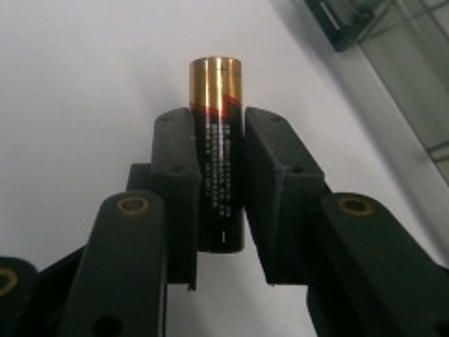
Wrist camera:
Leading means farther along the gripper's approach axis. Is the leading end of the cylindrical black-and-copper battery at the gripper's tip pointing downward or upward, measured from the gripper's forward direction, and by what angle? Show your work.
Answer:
Ends: upper (214,57); lower (223,252)
Axis, lower to upper (right, down, forward): [-0.04, -0.99, -0.10]
Fingers: [-0.11, -0.41, 0.91]
Result: upward by 71 degrees
